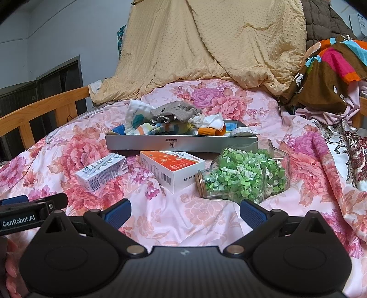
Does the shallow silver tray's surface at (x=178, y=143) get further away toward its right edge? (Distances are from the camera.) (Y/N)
N
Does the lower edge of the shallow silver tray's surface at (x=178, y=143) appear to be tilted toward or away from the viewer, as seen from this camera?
away from the viewer
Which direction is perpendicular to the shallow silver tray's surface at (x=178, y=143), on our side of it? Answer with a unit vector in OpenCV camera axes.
(-0.13, 0.50, -0.86)
